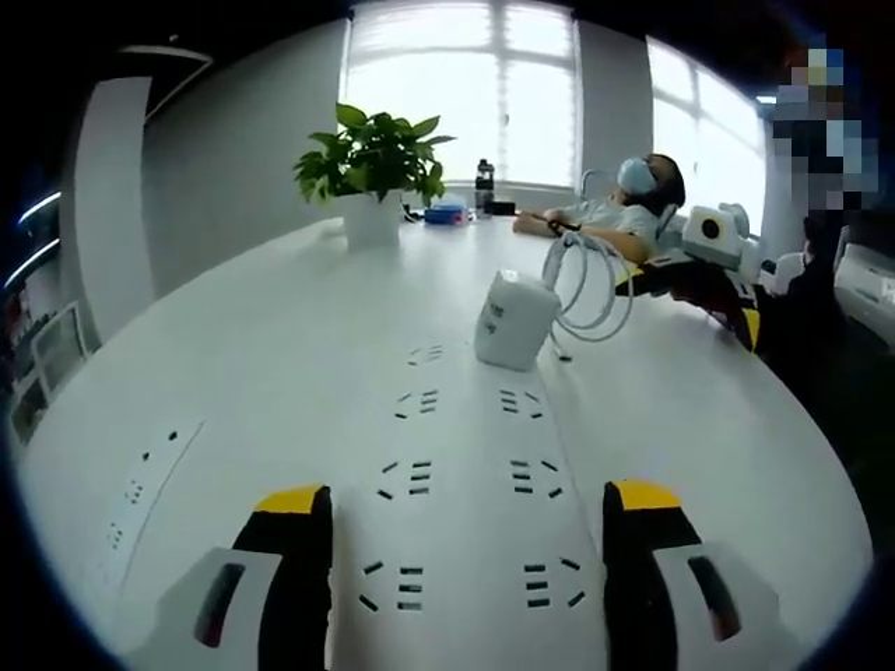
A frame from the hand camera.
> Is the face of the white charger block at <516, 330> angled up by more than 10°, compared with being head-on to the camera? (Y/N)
N
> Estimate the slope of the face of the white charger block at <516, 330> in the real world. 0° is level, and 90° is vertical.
86°
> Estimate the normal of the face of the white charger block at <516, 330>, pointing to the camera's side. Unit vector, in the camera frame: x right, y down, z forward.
(-0.08, 0.42, -0.90)
